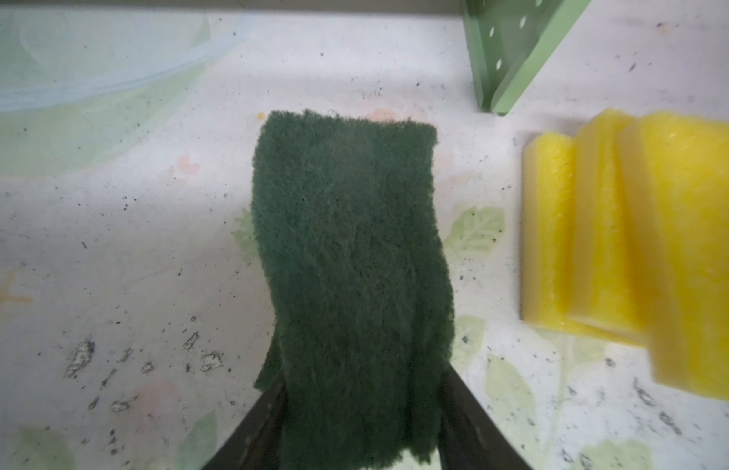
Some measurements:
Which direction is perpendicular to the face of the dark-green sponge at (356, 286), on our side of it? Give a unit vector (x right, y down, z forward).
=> (0.11, -0.22, -0.97)
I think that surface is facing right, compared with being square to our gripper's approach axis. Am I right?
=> Yes.
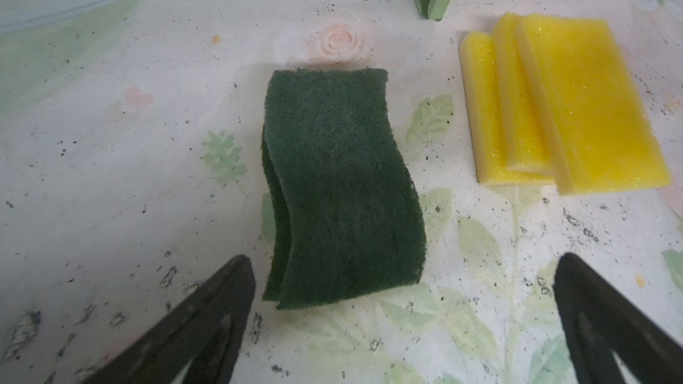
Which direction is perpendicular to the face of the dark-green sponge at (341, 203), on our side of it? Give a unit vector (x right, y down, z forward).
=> (0.08, -0.15, -0.98)
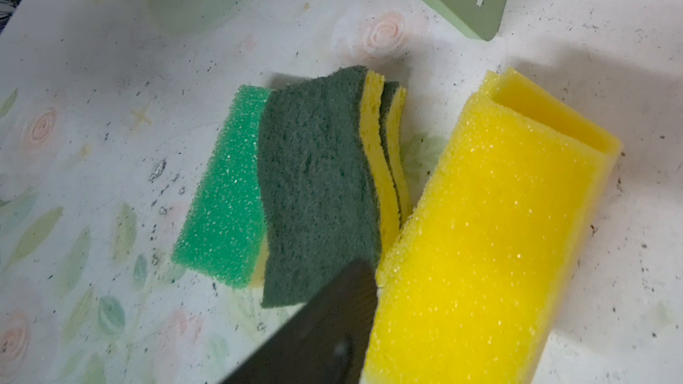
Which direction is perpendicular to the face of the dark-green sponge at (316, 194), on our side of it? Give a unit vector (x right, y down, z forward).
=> (-0.65, -0.06, -0.75)
